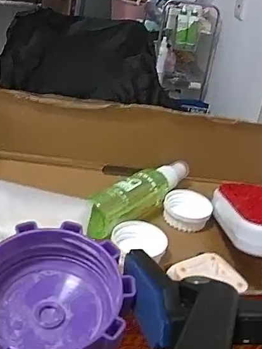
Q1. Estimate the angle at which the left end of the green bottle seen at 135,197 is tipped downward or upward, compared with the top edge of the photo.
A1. 31 deg down.

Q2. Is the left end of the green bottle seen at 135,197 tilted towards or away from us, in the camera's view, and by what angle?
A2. 48 deg towards.

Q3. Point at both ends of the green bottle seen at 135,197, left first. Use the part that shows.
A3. 83,228 and 187,165

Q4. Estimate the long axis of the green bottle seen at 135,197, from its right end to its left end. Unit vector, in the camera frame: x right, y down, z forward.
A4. x=-0.59, y=0.32, z=-0.74

